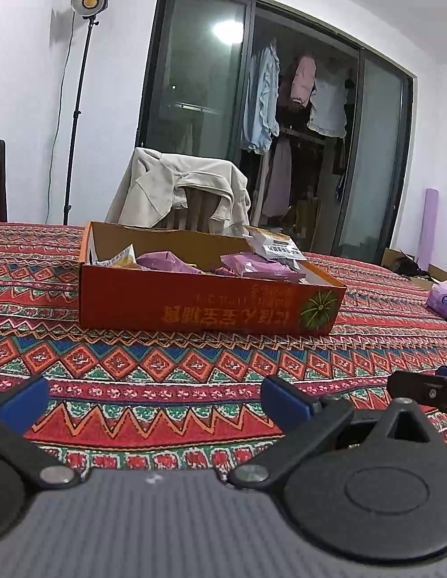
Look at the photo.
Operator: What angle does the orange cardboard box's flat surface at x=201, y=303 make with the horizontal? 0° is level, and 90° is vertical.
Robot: 87 deg
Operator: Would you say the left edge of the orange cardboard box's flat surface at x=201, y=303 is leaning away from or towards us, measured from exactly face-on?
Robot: towards
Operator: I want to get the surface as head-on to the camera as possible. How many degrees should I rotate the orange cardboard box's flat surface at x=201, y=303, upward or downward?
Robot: turn it 29 deg up
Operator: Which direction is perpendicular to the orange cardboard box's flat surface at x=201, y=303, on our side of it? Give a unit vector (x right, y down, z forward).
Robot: [0.32, 0.44, -0.84]
